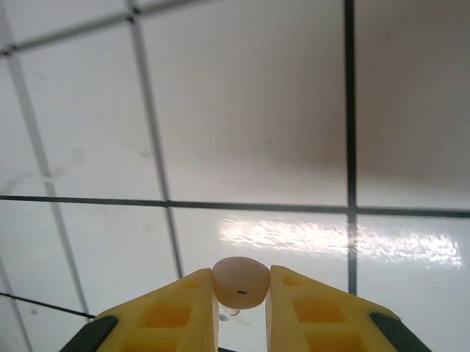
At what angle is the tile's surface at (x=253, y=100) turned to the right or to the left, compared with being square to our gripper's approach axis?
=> to the left by 22 degrees
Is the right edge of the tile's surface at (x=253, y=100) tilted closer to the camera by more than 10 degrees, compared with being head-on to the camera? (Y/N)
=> Y
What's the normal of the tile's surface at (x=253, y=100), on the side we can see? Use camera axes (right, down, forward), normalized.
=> [-0.38, 0.27, -0.89]
